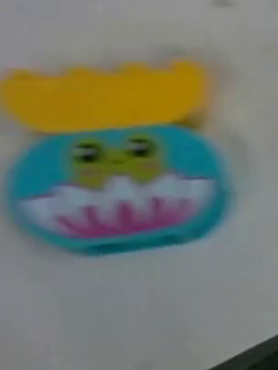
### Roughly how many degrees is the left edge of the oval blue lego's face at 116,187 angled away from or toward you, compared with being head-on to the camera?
10 degrees away

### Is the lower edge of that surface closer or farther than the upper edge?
closer

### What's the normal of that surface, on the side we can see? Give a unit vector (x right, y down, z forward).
(-0.15, -0.19, -0.97)

